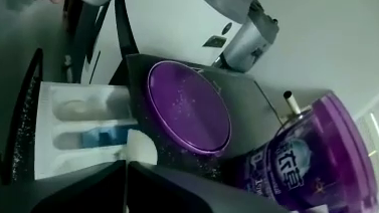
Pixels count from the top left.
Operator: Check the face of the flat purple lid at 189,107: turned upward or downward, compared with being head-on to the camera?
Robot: up
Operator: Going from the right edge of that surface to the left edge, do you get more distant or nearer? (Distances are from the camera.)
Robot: nearer
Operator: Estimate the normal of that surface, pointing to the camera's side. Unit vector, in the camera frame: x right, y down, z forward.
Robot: x=0.63, y=-0.51, z=-0.59
